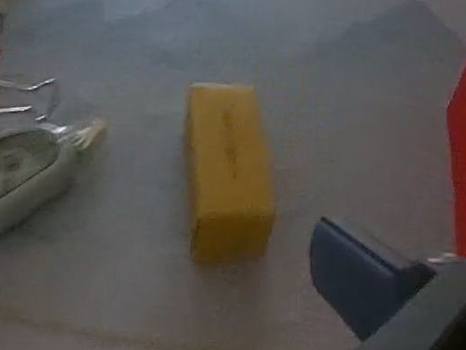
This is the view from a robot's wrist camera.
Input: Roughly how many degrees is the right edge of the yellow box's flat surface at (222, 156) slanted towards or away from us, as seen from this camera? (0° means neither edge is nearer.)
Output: Away by 7°.
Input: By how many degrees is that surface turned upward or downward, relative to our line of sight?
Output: Up by 38°.
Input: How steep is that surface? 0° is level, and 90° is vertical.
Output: 0°.
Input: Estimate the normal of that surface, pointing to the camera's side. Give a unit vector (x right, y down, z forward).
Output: (0.11, -0.60, -0.79)
